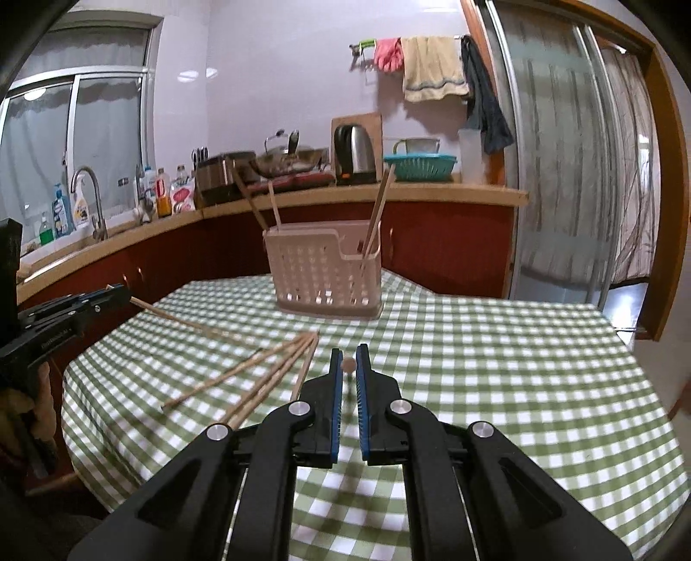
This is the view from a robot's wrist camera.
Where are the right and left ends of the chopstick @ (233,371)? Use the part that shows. (306,332) and (160,408)
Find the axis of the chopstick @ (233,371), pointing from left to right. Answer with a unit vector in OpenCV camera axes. x=0.71, y=-0.32, z=0.63
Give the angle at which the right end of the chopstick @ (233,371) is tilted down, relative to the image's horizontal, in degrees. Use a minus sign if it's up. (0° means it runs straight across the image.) -27
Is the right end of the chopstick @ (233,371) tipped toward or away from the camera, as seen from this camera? away
